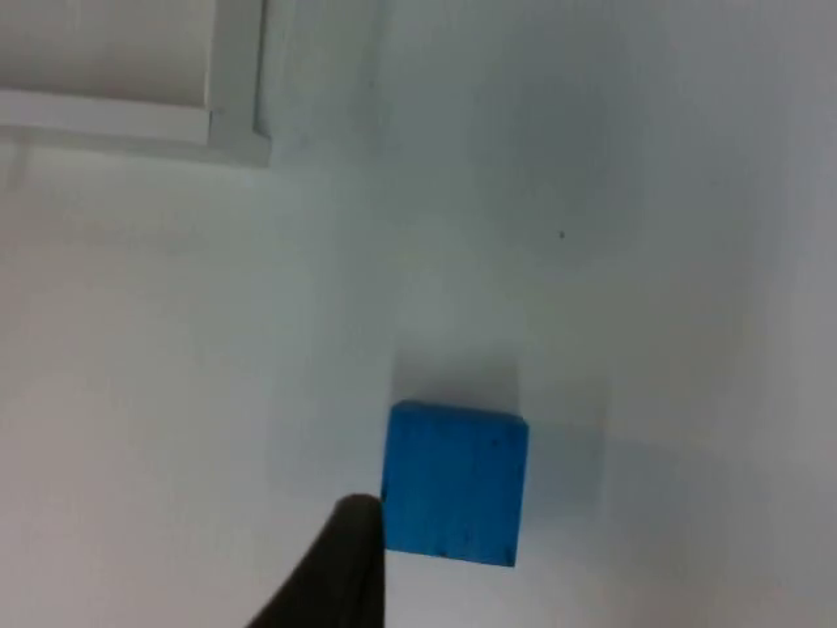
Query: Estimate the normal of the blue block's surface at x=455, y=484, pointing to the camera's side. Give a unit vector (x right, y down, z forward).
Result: (-0.05, -0.08, -1.00)
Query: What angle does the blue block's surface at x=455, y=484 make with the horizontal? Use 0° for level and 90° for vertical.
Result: 1°.
